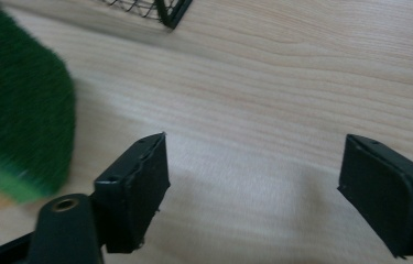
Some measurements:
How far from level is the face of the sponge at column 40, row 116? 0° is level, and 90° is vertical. 86 degrees.
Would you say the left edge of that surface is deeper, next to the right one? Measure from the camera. No.
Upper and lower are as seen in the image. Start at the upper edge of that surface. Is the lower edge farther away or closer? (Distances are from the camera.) Closer.
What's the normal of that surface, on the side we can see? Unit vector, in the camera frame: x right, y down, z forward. [0.99, -0.13, 0.02]
